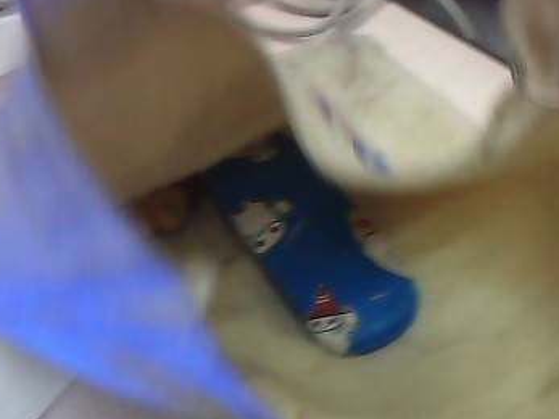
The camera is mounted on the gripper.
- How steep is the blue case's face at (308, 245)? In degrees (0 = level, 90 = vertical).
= 10°.
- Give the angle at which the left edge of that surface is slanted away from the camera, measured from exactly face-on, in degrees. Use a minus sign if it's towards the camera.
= 3
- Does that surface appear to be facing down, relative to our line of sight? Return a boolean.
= False
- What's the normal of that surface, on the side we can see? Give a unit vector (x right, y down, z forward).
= [-0.07, -0.60, -0.79]
